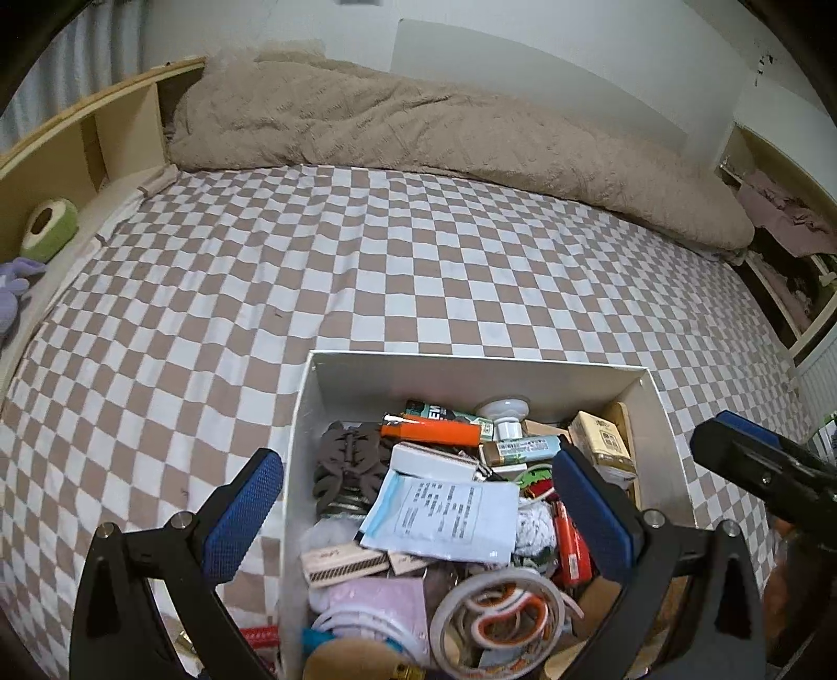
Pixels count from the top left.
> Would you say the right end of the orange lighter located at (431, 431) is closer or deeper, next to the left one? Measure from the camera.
deeper
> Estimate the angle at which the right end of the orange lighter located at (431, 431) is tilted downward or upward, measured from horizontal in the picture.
7 deg down
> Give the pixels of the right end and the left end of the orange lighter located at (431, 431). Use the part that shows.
(482, 437) and (380, 424)
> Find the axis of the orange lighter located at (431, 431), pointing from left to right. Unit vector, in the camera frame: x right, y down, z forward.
x=0.98, y=0.17, z=0.13
